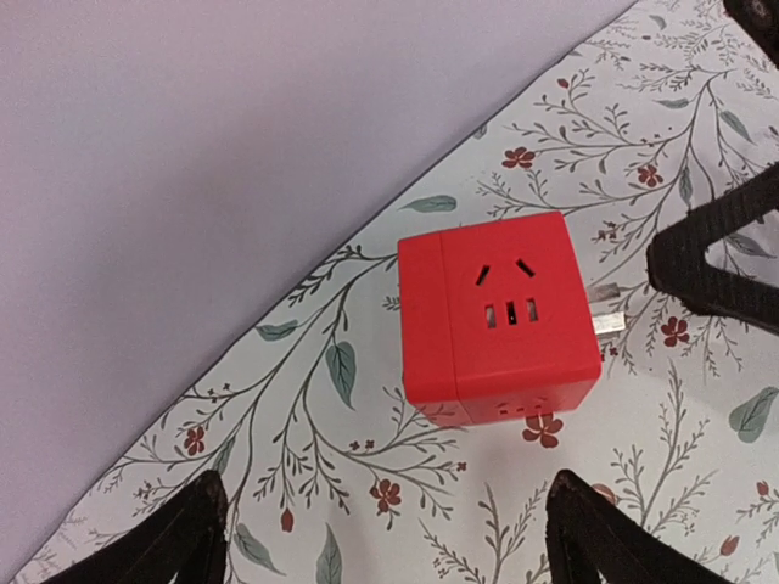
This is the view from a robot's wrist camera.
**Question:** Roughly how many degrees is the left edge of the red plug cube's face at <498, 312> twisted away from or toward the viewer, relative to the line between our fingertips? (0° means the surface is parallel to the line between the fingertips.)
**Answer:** 17 deg away

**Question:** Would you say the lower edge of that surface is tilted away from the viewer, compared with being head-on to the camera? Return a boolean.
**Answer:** false

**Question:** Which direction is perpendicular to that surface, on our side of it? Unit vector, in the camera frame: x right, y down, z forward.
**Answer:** (-0.28, -0.43, -0.86)

